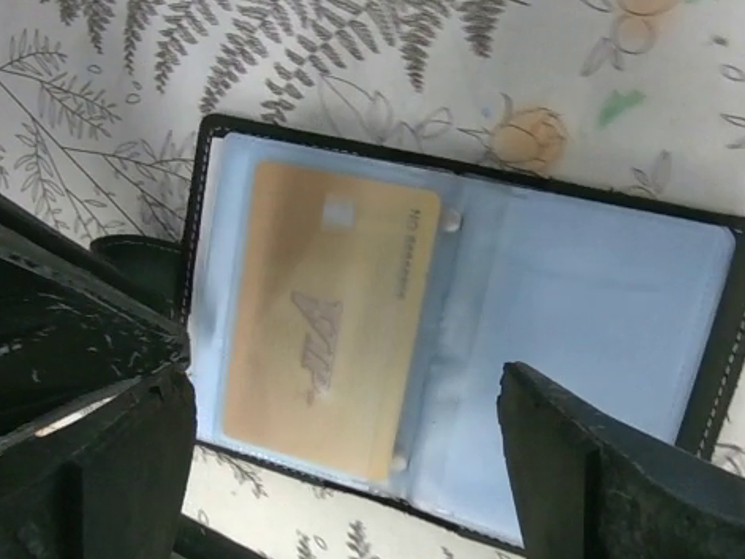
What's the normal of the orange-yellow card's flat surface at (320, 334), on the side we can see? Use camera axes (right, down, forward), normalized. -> (-0.25, 0.18, -0.95)
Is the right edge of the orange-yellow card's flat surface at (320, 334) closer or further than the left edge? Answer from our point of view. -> closer
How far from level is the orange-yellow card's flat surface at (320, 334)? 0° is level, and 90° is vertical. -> 2 degrees
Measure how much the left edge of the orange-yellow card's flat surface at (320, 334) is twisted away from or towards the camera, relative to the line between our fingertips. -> away from the camera by 16 degrees
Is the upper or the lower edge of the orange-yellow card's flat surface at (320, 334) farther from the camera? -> the lower edge
